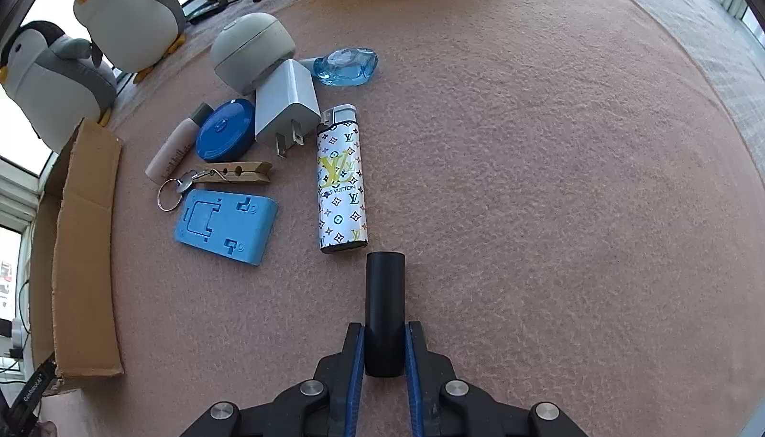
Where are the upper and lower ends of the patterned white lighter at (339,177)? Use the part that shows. (338,104) and (342,251)
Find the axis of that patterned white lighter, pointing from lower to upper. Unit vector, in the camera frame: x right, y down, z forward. x=-0.08, y=-0.93, z=0.35
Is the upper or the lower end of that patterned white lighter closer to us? the lower end
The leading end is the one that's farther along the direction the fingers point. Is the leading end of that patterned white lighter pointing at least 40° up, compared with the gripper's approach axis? yes
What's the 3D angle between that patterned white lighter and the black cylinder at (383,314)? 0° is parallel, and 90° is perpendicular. 5°
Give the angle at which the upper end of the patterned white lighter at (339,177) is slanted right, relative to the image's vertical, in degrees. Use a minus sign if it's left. -2
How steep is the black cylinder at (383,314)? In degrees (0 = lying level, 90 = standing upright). 2°
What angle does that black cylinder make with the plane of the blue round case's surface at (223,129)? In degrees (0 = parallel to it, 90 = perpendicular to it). 1°
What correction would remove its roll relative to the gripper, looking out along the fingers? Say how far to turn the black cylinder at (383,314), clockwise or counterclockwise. turn it clockwise by 1°
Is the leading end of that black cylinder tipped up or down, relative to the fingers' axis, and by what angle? up by 65°
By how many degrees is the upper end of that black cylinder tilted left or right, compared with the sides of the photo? left by 1°
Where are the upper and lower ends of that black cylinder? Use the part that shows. (382,251) and (384,377)
